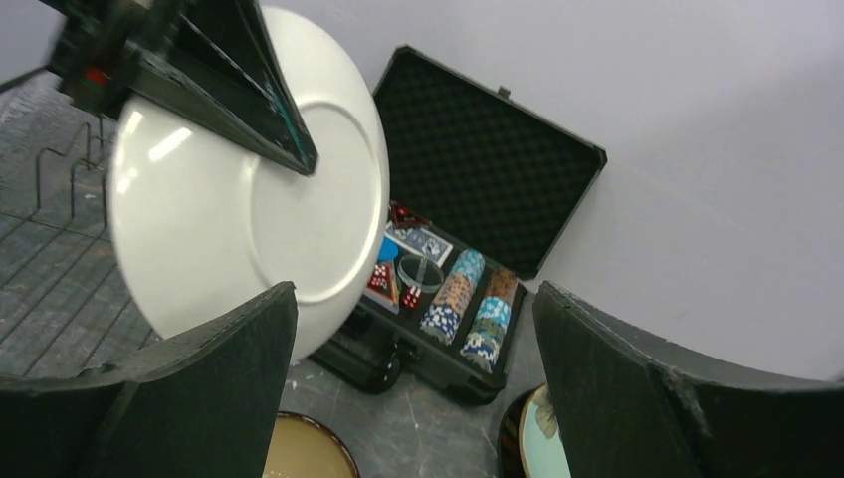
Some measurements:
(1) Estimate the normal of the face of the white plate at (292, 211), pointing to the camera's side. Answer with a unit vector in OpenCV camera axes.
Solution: (0.87, 0.12, -0.48)
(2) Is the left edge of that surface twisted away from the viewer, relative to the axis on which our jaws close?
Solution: Nope
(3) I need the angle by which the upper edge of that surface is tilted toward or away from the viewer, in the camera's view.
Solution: Toward the viewer by 7 degrees
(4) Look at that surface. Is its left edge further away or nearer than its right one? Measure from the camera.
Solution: Nearer
